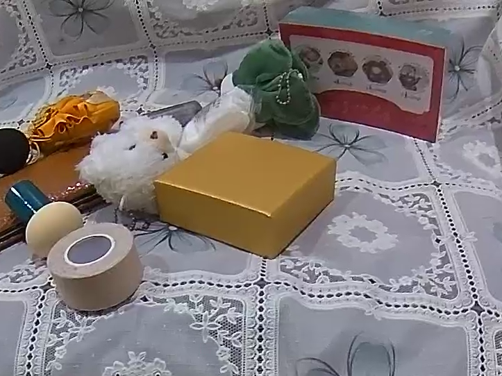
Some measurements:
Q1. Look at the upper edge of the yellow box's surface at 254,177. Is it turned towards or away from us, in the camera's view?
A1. Away.

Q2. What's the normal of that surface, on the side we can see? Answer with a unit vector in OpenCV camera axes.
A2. [-0.03, -0.84, -0.54]

